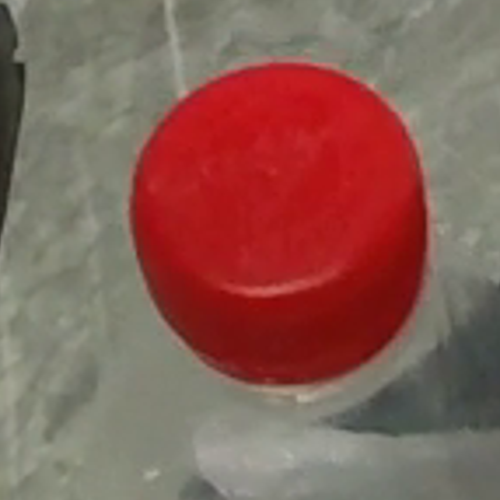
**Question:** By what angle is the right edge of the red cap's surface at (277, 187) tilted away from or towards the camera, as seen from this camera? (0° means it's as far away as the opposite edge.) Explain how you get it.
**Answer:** Normal (right, down, forward): x=-0.14, y=-0.33, z=-0.94
Result: towards the camera by 7 deg

